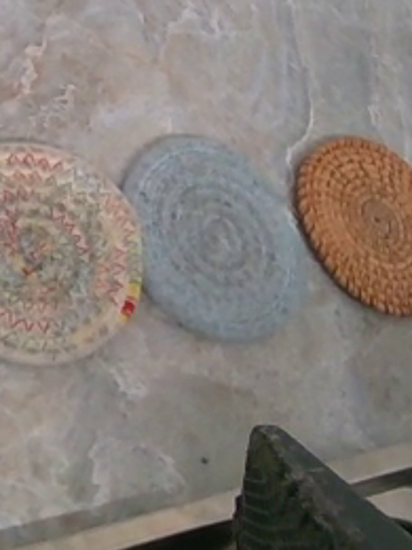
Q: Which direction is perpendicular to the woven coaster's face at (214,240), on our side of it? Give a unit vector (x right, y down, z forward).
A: (0.52, -0.35, -0.78)
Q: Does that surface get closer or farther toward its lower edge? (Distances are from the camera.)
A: Closer.
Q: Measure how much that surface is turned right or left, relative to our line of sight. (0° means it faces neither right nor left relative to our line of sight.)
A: Right by 35°.
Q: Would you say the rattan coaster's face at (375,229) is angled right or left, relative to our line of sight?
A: Right.
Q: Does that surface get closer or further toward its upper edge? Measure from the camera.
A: Further.
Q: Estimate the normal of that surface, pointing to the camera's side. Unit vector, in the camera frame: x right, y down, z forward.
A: (0.54, -0.35, -0.77)
